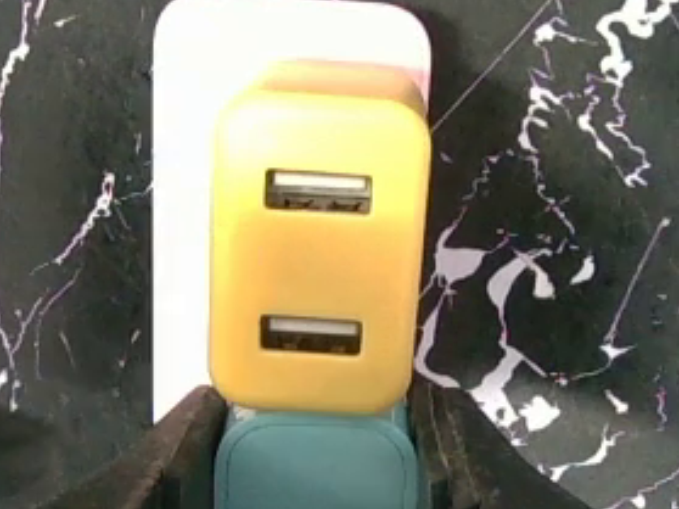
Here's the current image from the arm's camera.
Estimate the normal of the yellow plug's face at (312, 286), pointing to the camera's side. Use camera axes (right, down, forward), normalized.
(-0.07, 0.19, -0.98)
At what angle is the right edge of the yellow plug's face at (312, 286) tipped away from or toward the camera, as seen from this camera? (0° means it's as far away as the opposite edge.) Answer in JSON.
{"direction": "toward", "degrees": 6}
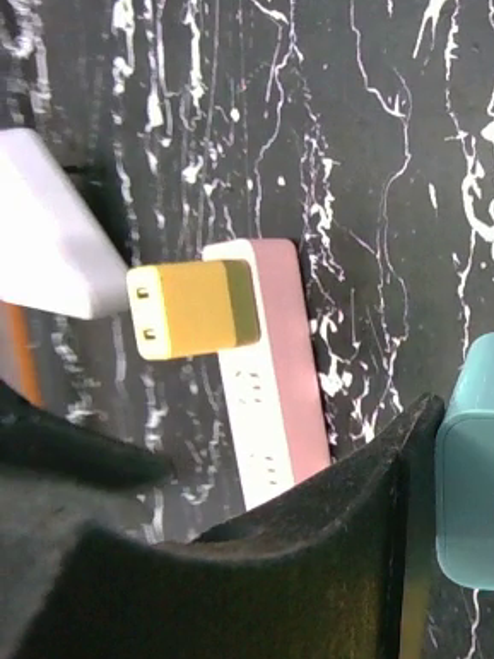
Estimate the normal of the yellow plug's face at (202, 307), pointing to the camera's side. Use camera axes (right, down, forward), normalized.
(0.47, 0.01, -0.88)
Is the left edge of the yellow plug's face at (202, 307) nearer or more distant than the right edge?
nearer
